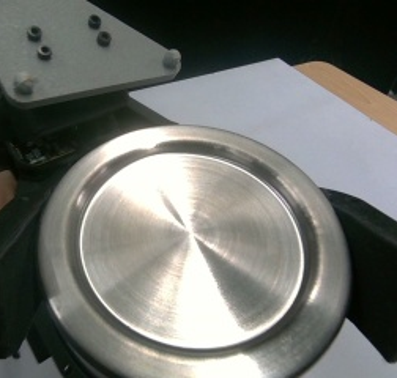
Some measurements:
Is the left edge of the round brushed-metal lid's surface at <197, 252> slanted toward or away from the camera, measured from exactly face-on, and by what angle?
8 degrees toward

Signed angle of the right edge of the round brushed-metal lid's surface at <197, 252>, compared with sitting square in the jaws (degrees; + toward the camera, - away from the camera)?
0

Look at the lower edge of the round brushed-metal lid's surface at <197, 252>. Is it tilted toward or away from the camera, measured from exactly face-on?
toward

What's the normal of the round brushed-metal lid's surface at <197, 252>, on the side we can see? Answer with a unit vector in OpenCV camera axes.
[0.13, -0.49, -0.86]

